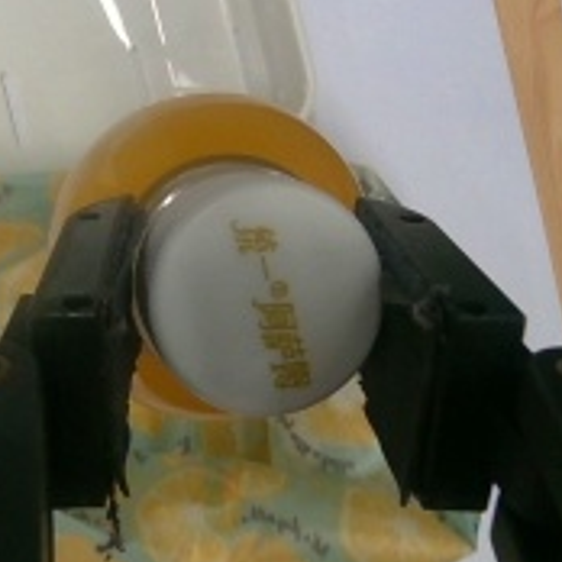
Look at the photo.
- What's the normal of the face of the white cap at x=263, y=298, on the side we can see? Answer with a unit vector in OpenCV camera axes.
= x=0.20, y=0.12, z=-0.97
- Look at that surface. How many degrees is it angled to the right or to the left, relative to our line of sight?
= right by 10 degrees
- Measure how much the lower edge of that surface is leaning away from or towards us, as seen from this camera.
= away by 8 degrees
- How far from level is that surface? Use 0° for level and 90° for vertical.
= 14 degrees
